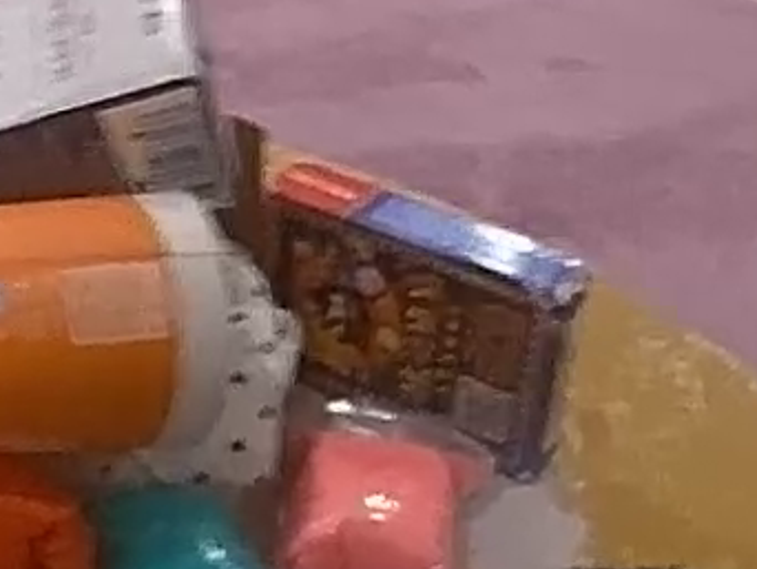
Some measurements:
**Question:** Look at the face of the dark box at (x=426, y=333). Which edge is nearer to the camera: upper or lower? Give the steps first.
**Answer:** Normal (right, down, forward): [-0.45, 0.42, -0.79]
Result: Upper.

